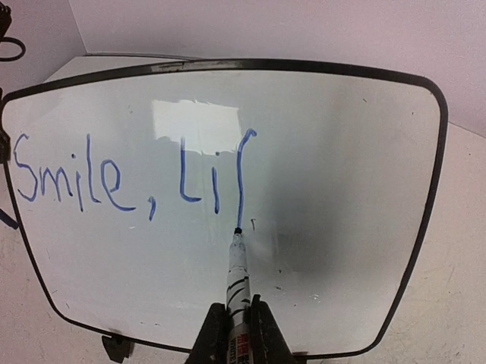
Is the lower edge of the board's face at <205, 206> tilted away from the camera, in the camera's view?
yes

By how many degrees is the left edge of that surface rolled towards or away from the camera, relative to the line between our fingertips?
5° away

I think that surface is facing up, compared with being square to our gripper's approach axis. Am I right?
yes

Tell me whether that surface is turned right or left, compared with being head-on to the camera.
left

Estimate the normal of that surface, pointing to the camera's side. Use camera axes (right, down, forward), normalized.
(-0.07, 0.30, -0.95)

